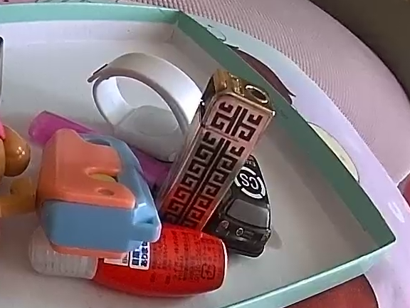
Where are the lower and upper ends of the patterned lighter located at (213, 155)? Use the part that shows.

(174, 229) and (248, 80)

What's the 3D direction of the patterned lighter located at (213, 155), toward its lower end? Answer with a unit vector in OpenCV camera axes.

[-0.39, 0.74, 0.55]

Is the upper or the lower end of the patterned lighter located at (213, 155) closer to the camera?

the upper end

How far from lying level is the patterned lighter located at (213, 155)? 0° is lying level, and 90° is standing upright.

89°

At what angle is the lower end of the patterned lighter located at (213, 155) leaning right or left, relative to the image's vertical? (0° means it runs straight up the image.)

27° left

